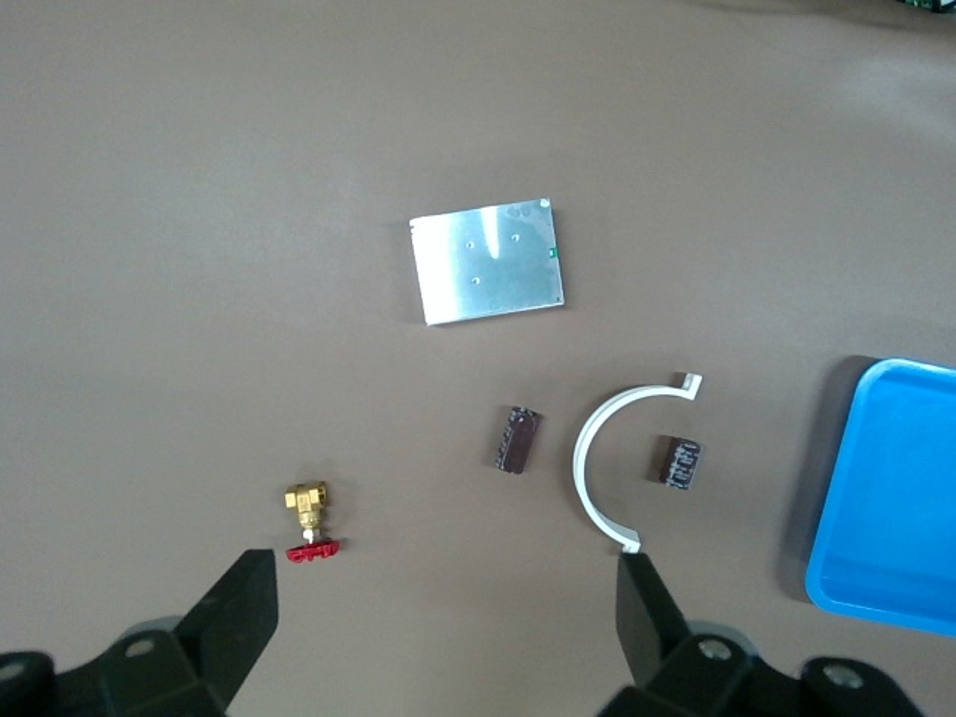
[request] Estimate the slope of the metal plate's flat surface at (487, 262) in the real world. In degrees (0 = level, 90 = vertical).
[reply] 3 degrees
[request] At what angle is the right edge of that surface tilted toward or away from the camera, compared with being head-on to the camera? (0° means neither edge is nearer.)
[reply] away from the camera by 2 degrees
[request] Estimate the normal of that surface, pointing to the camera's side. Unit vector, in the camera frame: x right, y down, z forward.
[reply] x=0.01, y=0.13, z=-0.99
